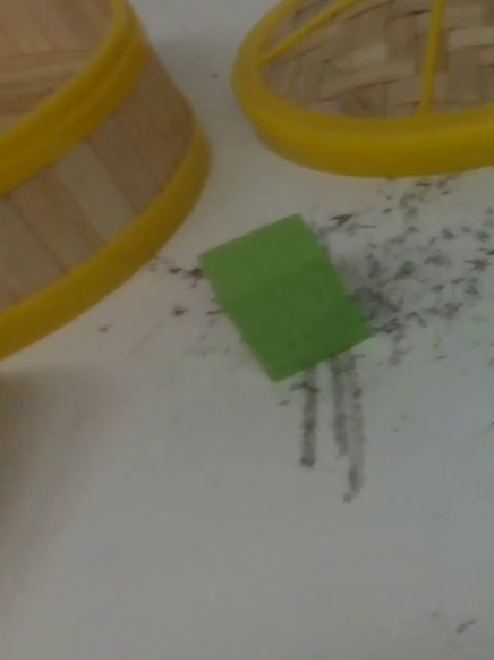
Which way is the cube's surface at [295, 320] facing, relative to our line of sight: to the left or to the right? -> right
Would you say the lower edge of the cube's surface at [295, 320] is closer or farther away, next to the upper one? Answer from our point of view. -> farther away
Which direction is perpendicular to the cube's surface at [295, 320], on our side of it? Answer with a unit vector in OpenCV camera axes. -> [0.14, 0.49, -0.86]
